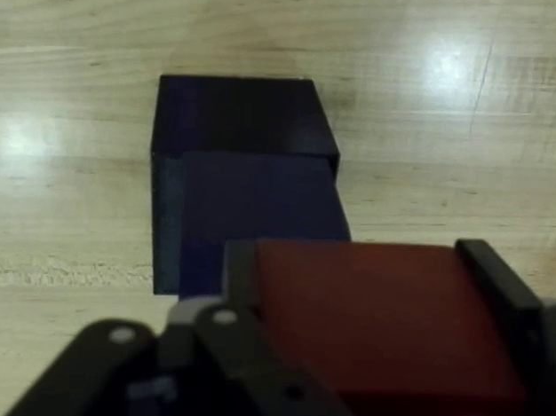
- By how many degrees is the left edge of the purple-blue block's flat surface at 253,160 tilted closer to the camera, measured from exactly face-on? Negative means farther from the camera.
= 5
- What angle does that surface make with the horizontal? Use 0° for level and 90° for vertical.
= 90 degrees.
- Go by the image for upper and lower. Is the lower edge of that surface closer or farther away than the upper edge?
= Closer.
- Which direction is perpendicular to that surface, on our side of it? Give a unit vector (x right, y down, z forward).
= [0.06, -0.83, -0.56]
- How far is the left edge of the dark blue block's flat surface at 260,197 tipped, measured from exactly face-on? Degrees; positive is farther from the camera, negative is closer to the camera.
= -3
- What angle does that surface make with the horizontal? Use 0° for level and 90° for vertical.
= 88 degrees.
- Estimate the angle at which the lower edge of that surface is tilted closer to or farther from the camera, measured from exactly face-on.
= 55 degrees closer to the camera.
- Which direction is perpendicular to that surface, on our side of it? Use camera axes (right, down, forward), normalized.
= [0.05, -0.80, -0.59]
